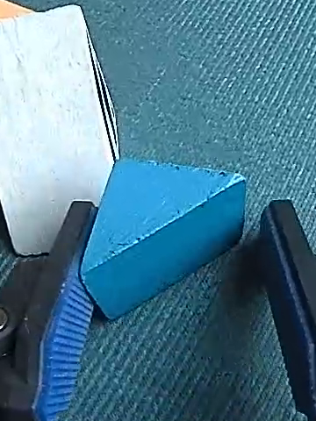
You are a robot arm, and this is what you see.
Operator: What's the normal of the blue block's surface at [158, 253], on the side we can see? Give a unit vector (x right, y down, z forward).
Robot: x=0.51, y=0.69, z=-0.51
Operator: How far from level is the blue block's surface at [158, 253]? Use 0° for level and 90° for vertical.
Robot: 84°
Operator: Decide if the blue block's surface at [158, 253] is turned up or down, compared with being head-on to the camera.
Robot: Down
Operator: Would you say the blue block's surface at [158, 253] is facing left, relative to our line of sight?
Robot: No
